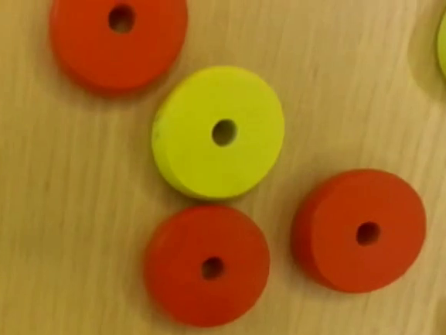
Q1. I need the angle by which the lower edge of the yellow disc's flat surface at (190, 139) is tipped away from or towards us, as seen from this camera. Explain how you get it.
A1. Normal (right, down, forward): (0.38, 0.09, -0.92)
Result: Away by 2°

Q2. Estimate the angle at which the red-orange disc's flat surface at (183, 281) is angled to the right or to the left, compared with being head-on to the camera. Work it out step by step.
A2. Normal (right, down, forward): (0.41, 0.07, -0.91)
Result: Right by 21°

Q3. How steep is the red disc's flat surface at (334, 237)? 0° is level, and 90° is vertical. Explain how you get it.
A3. Normal (right, down, forward): (0.38, 0.07, -0.92)
Up: (0.40, 0.06, -0.91)
Result: 2°

